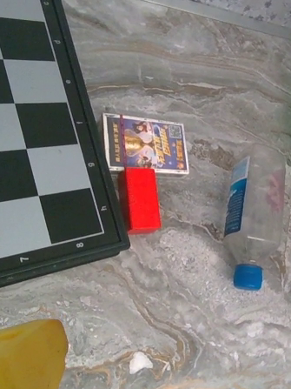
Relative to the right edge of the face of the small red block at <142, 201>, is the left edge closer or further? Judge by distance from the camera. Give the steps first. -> Normal (right, down, forward): x=0.30, y=-0.29, z=-0.91
Result: Closer
